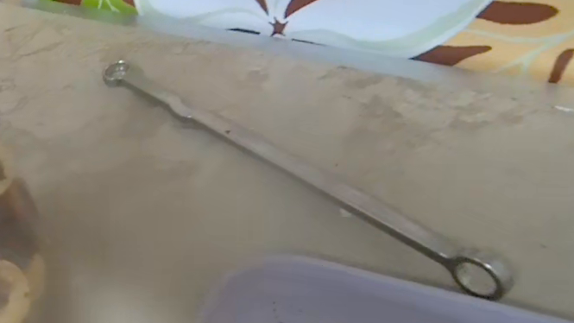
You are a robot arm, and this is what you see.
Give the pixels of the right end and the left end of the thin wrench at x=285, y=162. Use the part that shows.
x=511, y=286 and x=106, y=66
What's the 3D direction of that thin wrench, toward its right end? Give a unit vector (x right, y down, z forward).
[0.78, 0.44, -0.45]
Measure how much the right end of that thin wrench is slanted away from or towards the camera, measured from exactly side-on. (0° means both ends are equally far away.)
30 deg towards the camera
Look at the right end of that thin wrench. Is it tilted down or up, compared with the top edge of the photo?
down
